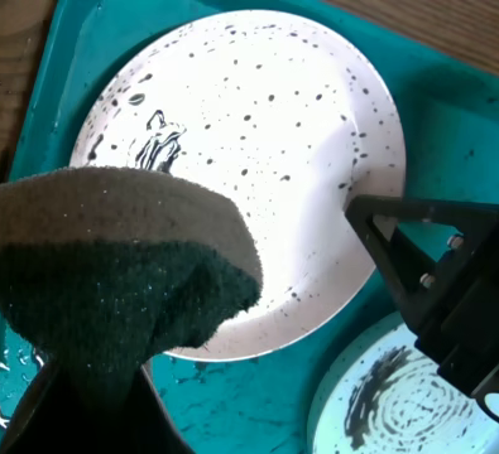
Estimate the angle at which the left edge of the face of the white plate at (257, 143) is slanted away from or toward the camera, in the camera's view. toward by 28 degrees
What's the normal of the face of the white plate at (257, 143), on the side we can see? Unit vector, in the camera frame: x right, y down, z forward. x=0.45, y=0.27, z=-0.85
